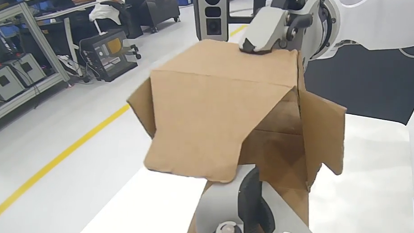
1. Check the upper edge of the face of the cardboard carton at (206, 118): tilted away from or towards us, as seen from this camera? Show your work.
Normal (right, down, forward): x=-0.23, y=-0.45, z=-0.86
Result: away from us
